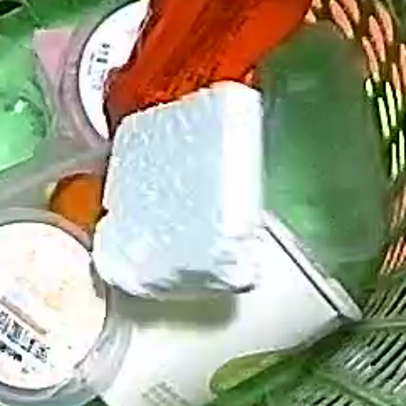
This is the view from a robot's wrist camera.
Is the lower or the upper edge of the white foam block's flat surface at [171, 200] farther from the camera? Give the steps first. Normal (right, down, forward): x=-0.55, y=-0.13, z=-0.83
Result: the upper edge
